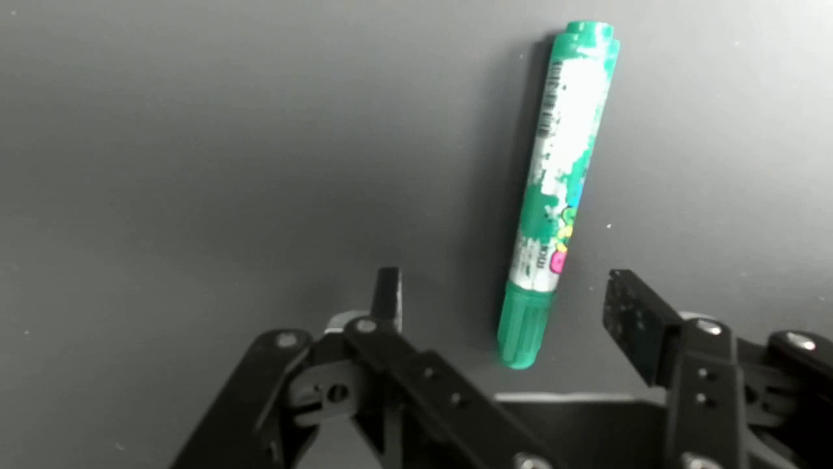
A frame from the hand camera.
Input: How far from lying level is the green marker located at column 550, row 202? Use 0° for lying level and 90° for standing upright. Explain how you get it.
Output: Ends: lower column 515, row 368; upper column 589, row 21
Axis, upper to lower (right, down, forward): (-0.11, 0.94, 0.32)
Up: (0.05, 0.29, -0.96)
Result: 2 degrees
